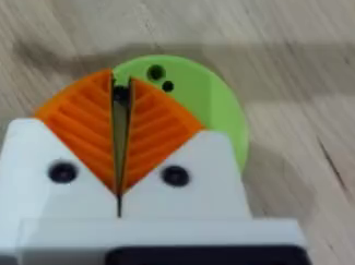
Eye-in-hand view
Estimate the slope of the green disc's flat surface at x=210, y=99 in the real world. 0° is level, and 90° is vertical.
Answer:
14°.
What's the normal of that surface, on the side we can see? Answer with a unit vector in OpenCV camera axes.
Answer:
(-0.05, -0.06, -1.00)
